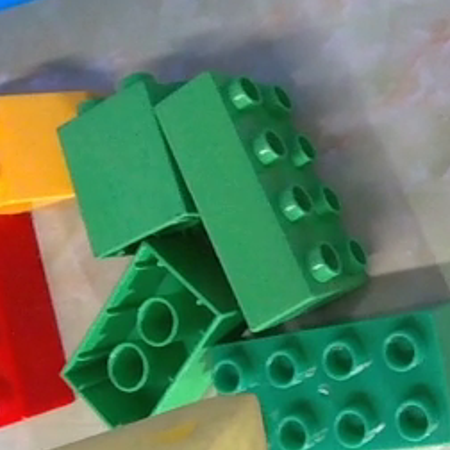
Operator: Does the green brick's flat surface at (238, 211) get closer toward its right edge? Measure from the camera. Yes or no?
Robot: Yes.
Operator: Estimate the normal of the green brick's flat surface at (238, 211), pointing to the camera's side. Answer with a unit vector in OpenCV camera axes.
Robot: [-0.57, 0.02, -0.82]
